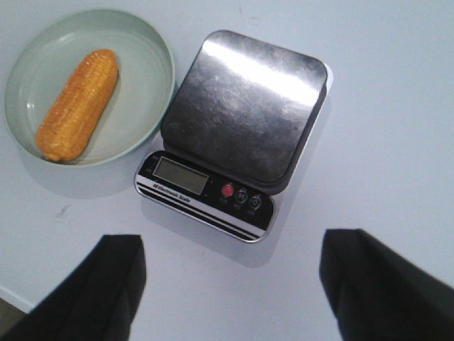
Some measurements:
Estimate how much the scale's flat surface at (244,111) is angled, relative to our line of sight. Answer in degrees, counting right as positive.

-3

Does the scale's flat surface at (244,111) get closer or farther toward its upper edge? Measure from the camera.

farther

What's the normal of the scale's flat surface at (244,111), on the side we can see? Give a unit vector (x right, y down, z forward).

x=-0.10, y=-0.28, z=-0.95

